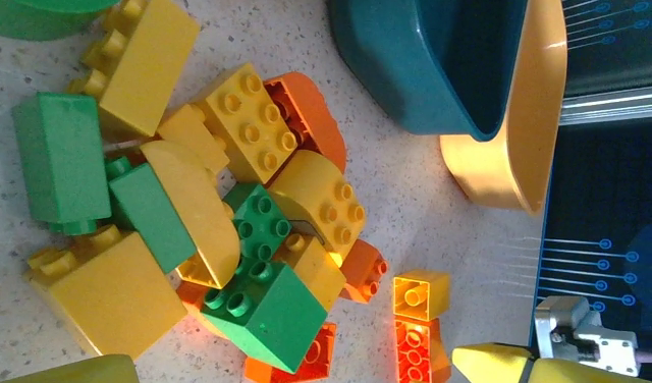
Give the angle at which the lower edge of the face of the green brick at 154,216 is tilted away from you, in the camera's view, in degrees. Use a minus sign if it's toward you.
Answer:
2
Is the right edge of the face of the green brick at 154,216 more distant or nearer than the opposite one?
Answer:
More distant
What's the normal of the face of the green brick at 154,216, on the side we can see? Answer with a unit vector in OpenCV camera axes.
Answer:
(0.74, -0.01, -0.67)
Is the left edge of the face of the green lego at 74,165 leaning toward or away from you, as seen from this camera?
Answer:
Toward me
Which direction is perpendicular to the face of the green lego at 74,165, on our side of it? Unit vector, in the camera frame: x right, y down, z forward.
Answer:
(0.71, 0.01, -0.70)
